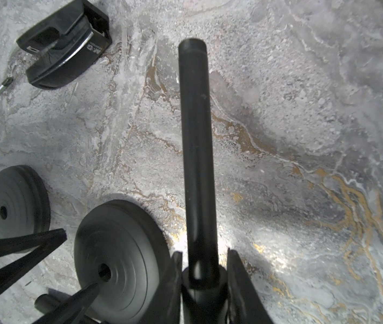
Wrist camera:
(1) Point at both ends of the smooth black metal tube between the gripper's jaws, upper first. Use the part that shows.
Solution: [191, 38] and [203, 287]
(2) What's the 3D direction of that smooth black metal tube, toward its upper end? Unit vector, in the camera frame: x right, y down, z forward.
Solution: [-0.05, -1.00, -0.02]
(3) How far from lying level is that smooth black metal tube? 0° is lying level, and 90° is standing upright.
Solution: 1°.
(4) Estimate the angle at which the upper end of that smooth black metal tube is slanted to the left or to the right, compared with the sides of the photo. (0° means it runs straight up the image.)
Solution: 3° to the left.
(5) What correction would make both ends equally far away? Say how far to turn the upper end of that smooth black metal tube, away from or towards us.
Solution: Turn it 1° away from us.
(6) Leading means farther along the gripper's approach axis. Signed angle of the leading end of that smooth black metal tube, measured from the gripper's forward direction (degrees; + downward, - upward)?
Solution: -64
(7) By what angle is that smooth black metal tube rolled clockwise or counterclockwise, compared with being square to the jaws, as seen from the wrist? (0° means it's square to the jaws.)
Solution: 4° counterclockwise.
